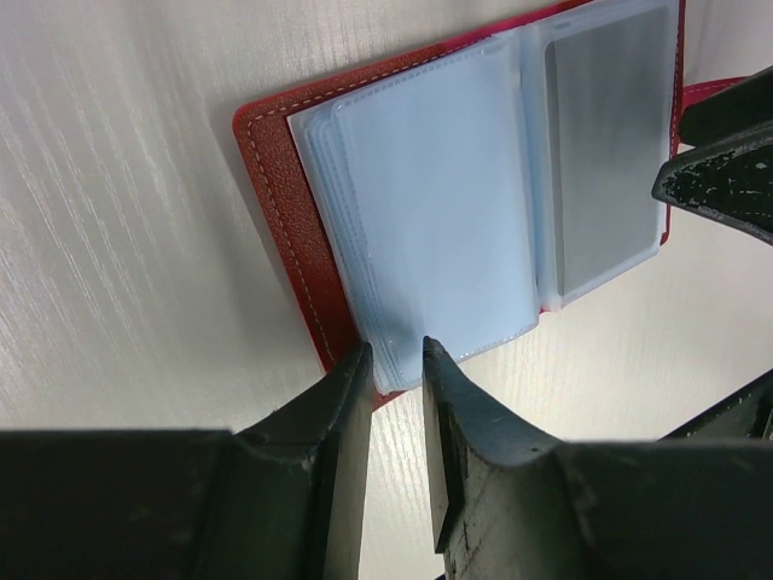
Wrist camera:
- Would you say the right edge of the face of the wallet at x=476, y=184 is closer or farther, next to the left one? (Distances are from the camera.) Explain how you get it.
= Normal (right, down, forward): x=0.43, y=0.37, z=-0.82
Result: Farther
